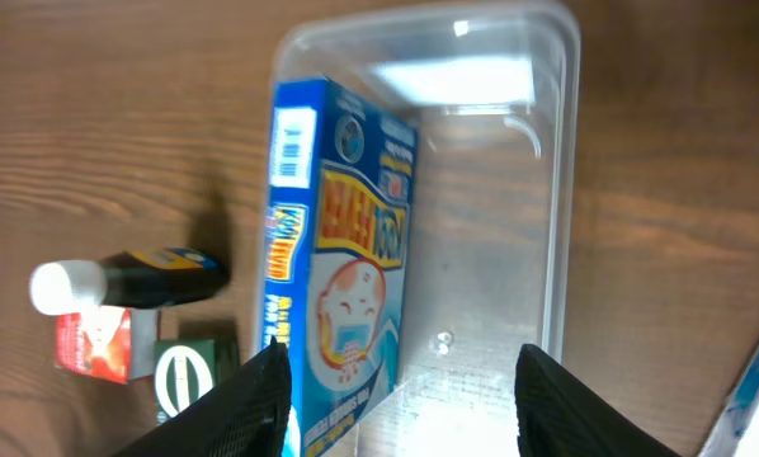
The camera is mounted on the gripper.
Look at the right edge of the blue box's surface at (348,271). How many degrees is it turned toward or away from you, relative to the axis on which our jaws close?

away from me by 66°

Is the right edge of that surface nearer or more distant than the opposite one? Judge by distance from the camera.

more distant

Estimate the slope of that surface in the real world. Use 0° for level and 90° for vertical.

86°

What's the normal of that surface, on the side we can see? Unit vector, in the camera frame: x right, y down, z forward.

(0.88, 0.07, -0.46)

